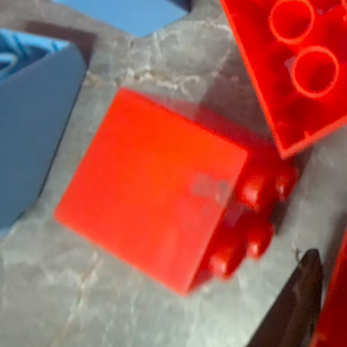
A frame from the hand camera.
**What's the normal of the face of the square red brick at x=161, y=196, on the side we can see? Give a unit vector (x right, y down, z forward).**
x=-0.58, y=0.03, z=-0.81

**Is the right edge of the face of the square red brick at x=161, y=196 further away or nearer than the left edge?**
nearer

